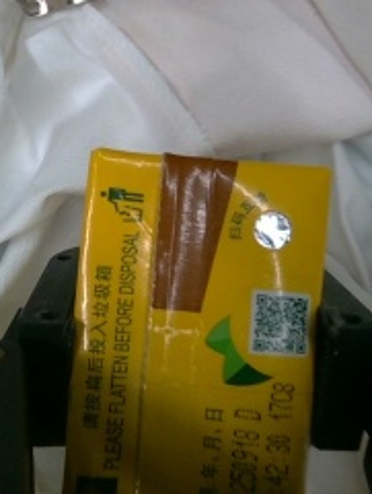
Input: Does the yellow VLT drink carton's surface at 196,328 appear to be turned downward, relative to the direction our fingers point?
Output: Nope.
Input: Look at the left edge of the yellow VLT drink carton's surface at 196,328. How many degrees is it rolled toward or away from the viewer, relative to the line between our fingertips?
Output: 1 degree away from the viewer.
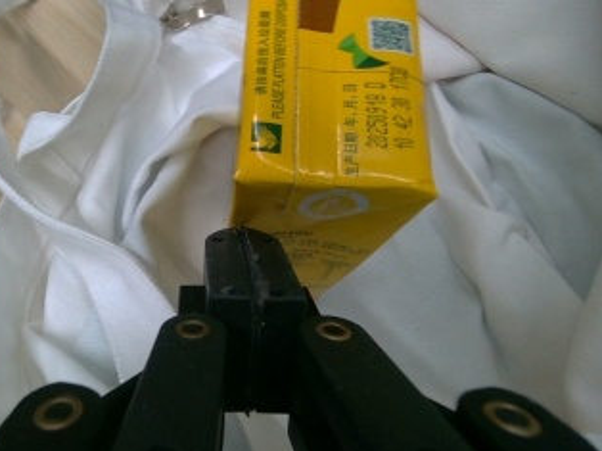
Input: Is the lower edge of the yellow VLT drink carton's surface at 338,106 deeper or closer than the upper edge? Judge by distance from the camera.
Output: Closer.
